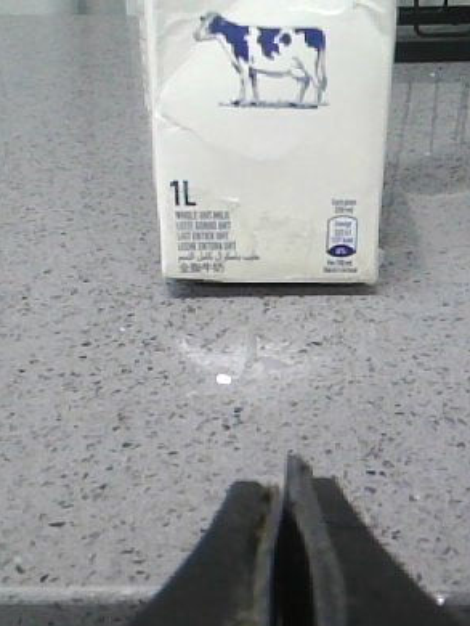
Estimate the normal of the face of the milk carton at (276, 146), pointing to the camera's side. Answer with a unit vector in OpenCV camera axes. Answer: [-0.02, 0.44, -0.90]
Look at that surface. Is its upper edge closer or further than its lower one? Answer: Closer.
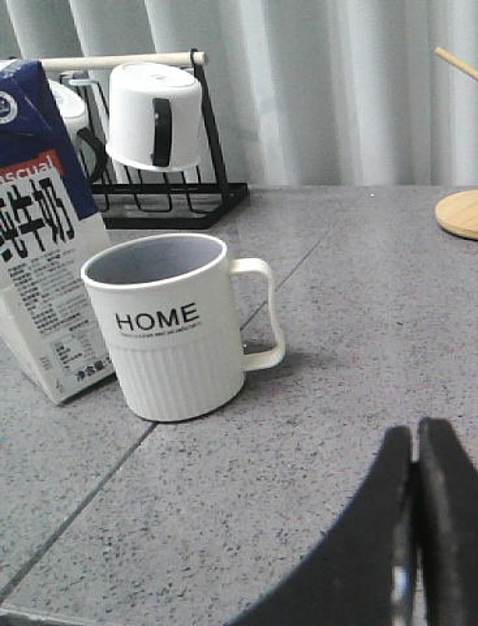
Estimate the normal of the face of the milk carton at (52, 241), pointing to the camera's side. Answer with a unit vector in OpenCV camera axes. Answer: [0.56, 0.29, -0.77]
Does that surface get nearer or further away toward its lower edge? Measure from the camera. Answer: Further away.
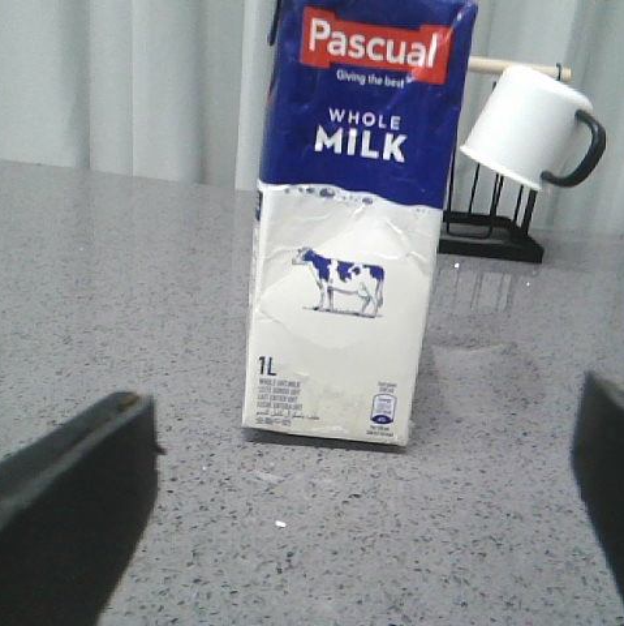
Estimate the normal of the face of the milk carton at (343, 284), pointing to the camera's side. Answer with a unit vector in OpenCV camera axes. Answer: [-0.03, 0.32, -0.95]
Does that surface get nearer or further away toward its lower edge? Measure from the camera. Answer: Further away.
